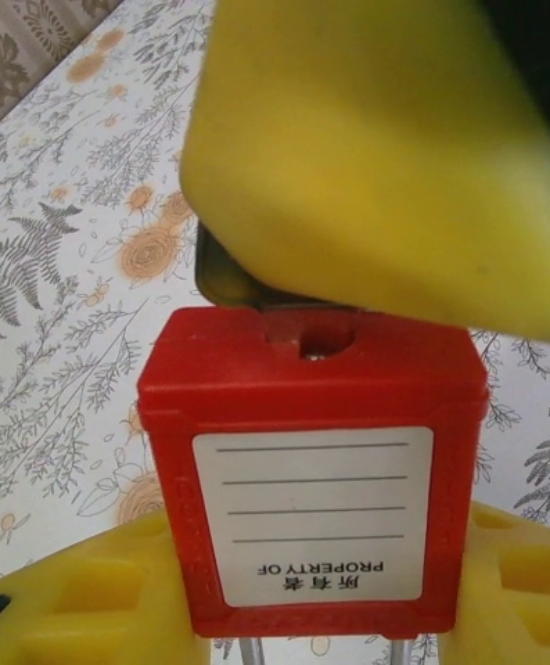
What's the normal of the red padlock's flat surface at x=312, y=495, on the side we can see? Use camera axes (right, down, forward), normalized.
(-0.06, 0.44, -0.89)
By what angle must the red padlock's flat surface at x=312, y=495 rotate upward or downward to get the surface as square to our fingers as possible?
0°
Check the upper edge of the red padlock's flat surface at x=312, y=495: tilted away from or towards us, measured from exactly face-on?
towards
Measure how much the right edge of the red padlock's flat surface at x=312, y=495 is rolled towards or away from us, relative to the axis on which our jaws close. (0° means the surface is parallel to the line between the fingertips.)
0°
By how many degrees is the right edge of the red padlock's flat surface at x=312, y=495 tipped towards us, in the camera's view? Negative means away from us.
0
